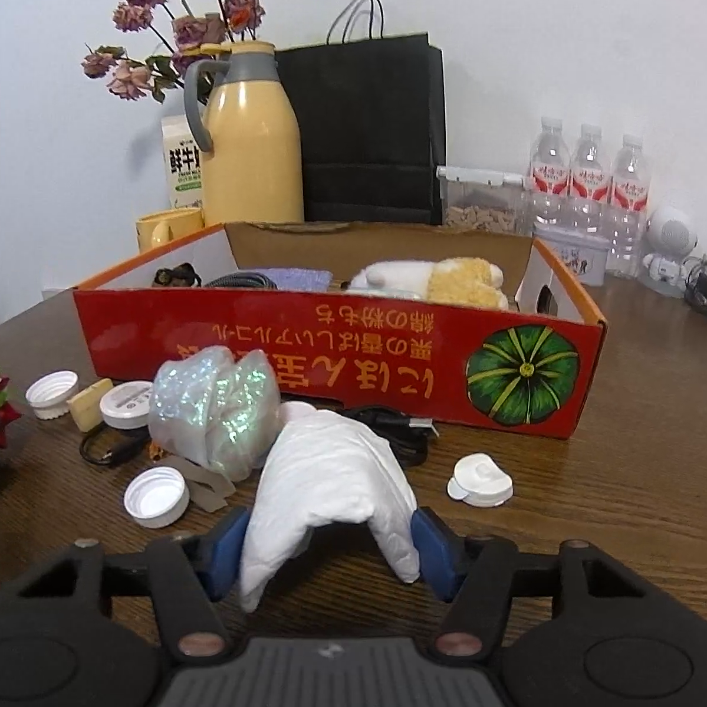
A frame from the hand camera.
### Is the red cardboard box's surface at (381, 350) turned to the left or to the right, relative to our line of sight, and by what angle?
to the left by 11°

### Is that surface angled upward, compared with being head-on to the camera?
nope

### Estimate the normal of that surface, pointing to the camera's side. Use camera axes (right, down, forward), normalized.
[-0.23, 0.46, -0.86]

